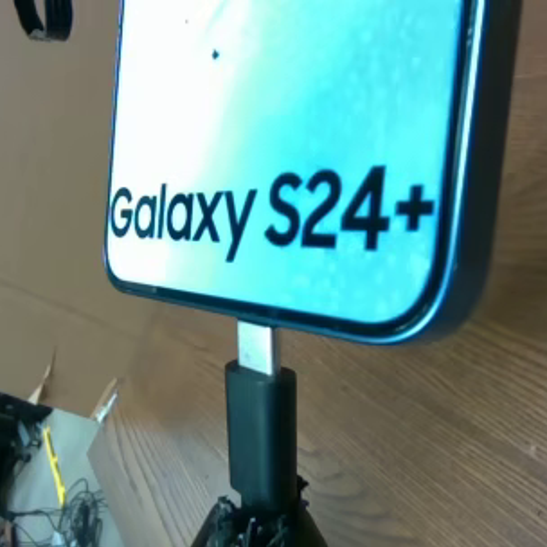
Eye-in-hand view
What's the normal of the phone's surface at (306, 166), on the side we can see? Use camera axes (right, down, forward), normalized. (-0.72, -0.10, -0.68)
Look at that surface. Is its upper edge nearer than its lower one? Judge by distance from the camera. no
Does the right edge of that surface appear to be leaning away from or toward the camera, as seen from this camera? toward
